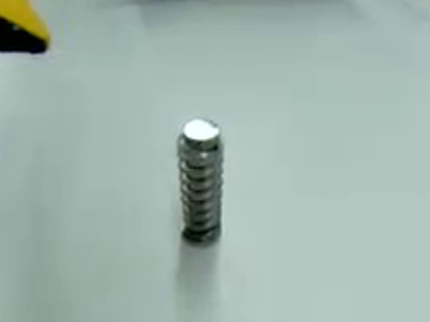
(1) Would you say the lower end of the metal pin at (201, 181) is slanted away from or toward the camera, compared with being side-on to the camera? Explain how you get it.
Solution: Ends: lower (204, 242); upper (198, 120)
Axis, upper to lower (right, down, forward): x=0.01, y=0.75, z=0.67
Result: Away from the camera
